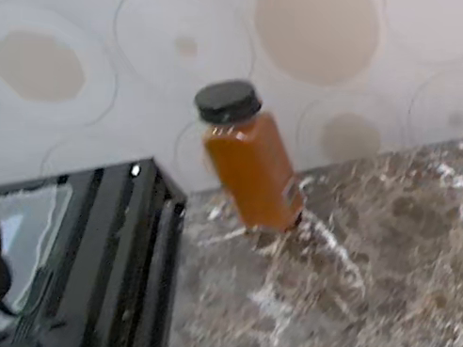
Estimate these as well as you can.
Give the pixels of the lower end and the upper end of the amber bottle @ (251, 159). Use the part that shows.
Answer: (280, 231) and (219, 82)
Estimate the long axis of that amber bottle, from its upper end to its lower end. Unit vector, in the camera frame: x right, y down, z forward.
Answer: x=0.32, y=0.85, z=0.42
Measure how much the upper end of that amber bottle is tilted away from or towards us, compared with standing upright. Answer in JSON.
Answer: {"direction": "away", "degrees": 3}
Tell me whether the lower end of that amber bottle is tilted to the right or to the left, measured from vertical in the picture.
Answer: Right.
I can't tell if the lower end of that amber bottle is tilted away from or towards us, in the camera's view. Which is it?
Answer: Away.
